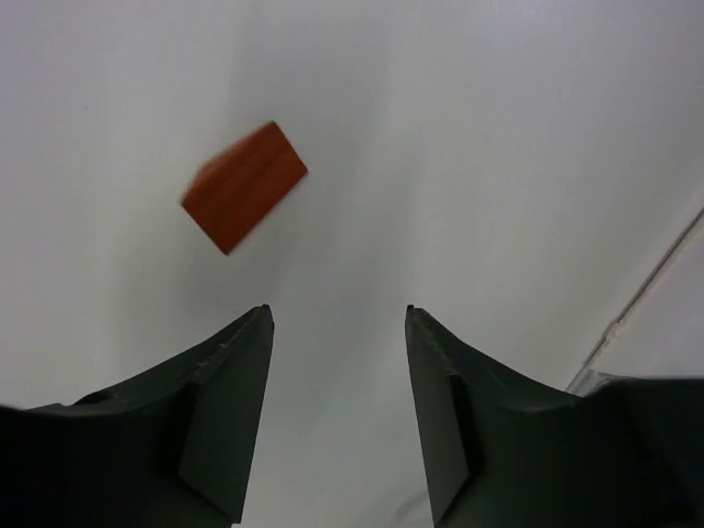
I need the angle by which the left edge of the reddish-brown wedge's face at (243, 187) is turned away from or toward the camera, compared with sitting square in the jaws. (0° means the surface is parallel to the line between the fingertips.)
toward by 41°
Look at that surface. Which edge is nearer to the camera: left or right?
left
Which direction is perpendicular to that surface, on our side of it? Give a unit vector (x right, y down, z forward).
x=0.65, y=-0.01, z=-0.76
